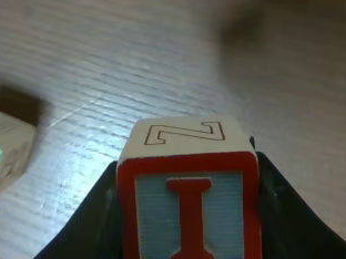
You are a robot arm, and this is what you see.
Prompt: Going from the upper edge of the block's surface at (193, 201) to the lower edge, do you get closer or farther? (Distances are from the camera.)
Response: farther

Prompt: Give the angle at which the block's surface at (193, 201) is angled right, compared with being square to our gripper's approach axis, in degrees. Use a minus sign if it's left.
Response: 2

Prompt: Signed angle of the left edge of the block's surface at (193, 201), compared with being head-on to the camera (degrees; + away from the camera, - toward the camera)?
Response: -5

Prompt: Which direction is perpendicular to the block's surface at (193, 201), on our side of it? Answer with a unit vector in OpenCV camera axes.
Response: (0.02, 0.29, -0.96)

